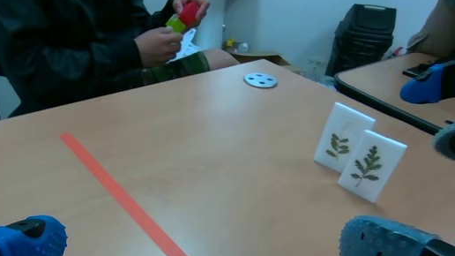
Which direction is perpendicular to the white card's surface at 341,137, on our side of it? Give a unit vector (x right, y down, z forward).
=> x=-0.63, y=0.26, z=-0.73
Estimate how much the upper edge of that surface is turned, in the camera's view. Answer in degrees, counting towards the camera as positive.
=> 17
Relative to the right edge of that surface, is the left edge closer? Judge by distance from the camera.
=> Nope.
